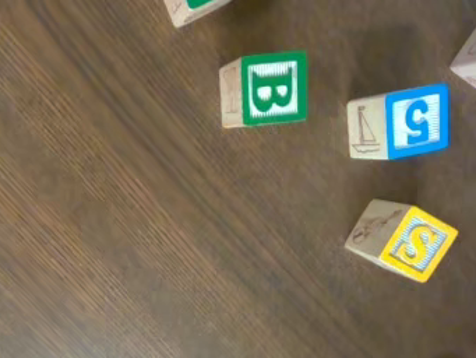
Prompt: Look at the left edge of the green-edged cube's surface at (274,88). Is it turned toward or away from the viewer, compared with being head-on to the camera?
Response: toward

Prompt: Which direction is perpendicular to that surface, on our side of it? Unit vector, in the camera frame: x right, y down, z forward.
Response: [0.31, 0.08, -0.95]

